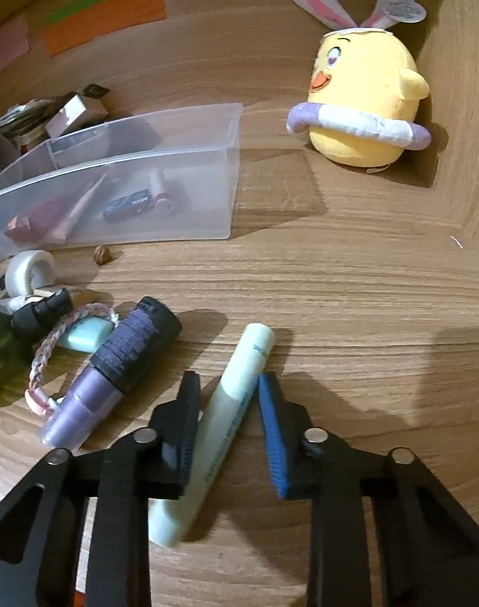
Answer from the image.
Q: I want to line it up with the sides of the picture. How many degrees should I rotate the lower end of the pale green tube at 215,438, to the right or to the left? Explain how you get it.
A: Ends: lower 165,548; upper 261,323
Result: turn it right by 23 deg
